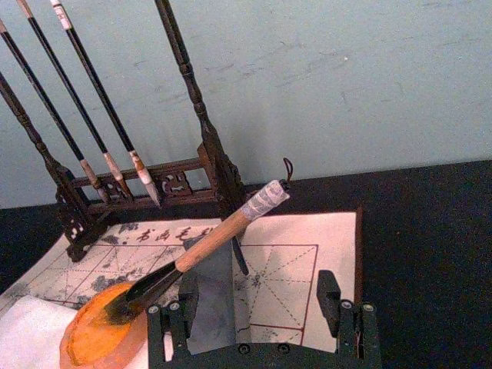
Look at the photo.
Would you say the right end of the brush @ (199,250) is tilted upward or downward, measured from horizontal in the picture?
Up
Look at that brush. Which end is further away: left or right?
The left end
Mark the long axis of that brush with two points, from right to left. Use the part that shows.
(286,184) and (97,328)
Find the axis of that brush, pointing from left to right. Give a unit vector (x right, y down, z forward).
(0.65, -0.55, -0.53)
